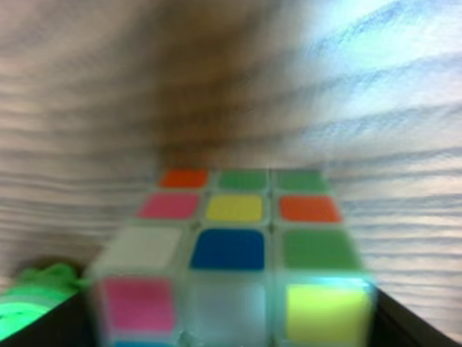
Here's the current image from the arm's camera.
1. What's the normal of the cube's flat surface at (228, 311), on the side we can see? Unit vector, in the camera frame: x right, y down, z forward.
[-0.03, 0.32, -0.95]
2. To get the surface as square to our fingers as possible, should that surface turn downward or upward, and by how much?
Turn it downward by 8 degrees
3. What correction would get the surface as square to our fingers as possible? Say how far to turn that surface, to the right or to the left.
Turn it to the right by 1 degree
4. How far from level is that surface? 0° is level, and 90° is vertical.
5 degrees
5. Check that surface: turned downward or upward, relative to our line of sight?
Downward
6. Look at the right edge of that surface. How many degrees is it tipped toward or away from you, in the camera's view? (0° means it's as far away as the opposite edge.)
Toward me by 2 degrees
